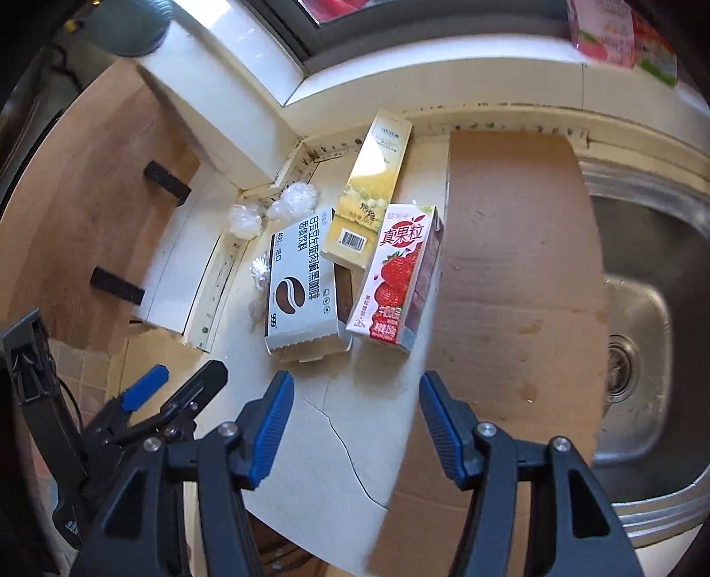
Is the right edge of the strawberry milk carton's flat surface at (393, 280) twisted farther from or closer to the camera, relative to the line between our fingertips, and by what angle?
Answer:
Closer by 27 degrees
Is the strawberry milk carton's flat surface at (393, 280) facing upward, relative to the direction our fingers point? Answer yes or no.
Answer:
Yes
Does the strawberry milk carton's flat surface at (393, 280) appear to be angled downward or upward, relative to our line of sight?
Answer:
Up
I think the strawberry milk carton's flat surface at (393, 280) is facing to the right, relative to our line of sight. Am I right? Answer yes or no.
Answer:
No
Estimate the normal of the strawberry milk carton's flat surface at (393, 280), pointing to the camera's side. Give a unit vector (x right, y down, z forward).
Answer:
(-0.45, -0.38, -0.81)
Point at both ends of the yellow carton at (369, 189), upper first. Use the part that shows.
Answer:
(396, 115) and (343, 266)
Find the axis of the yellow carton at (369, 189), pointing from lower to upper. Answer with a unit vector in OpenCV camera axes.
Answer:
(0.28, -0.92, 0.28)
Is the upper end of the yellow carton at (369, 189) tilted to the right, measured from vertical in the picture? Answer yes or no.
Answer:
Yes
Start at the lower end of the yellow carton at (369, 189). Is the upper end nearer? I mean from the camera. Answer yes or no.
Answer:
No
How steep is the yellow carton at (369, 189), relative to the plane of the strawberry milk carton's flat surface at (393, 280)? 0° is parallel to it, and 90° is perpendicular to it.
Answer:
0 degrees
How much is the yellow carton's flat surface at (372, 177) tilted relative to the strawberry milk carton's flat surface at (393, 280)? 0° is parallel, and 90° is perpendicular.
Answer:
47 degrees
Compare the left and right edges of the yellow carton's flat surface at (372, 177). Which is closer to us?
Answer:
Left
